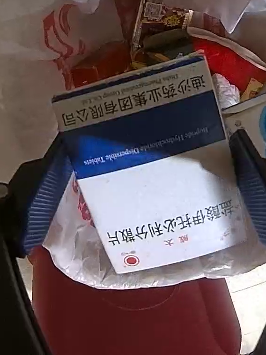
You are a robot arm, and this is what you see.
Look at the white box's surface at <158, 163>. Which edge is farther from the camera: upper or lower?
Lower.

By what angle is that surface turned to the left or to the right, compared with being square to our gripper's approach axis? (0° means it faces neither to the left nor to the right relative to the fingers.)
1 degree right.

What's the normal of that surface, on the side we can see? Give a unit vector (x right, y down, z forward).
[-0.03, 0.35, -0.94]

